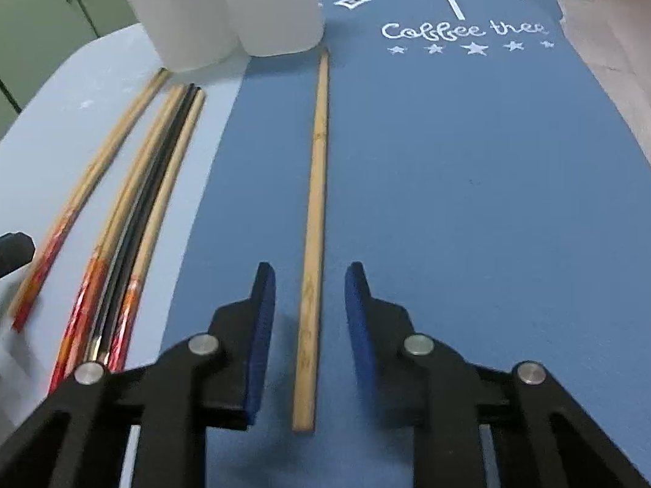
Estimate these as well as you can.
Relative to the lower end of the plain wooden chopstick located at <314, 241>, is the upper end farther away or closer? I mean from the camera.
farther away

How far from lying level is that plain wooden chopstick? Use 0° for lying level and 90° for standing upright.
1 degree

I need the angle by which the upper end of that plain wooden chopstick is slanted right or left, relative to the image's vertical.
right by 3 degrees

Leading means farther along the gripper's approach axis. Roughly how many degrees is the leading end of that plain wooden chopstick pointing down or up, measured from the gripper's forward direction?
up by 35 degrees

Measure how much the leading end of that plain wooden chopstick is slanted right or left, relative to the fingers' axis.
right by 4 degrees

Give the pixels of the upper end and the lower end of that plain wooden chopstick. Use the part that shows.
<325, 48> and <302, 432>

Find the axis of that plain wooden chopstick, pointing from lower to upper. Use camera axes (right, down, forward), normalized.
x=0.03, y=-0.85, z=0.52

